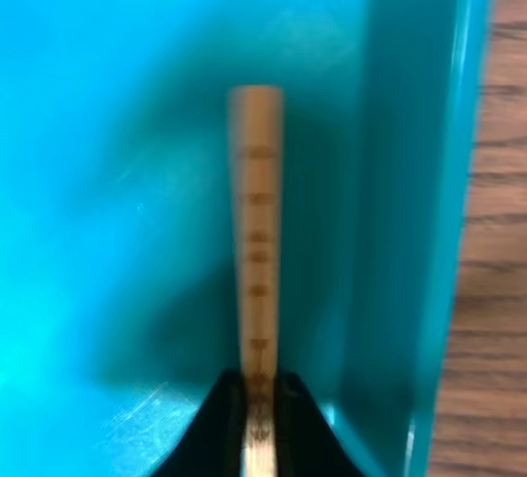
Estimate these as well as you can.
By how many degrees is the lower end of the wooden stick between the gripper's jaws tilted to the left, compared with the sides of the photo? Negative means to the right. -1
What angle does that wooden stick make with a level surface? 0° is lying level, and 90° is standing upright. 7 deg.
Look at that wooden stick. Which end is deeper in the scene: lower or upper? Lower.
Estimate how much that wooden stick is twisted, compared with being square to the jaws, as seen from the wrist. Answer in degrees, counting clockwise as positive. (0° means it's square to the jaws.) -2
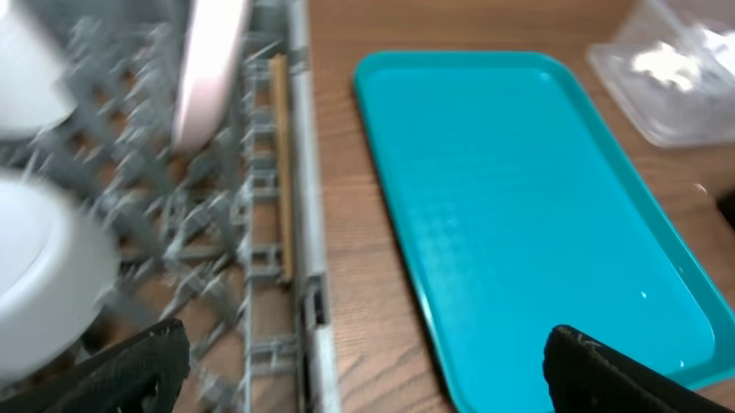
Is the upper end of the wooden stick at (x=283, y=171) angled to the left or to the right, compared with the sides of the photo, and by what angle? 3 deg left.
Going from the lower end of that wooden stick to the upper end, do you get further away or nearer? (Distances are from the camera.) Further away.
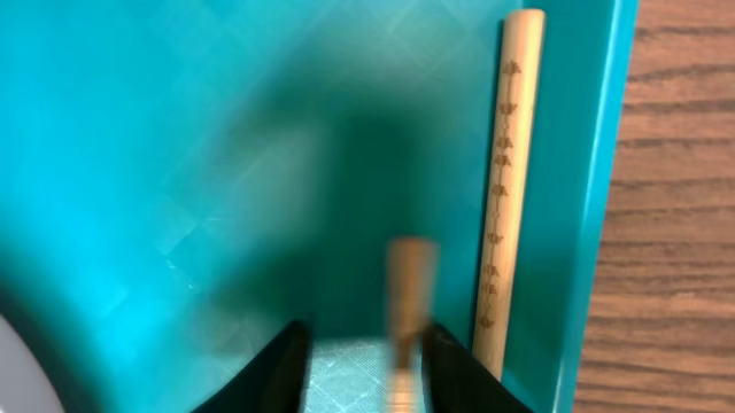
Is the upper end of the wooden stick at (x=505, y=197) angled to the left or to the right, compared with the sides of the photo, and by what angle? 6 deg right.
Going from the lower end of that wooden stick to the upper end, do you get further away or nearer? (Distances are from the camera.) Nearer.
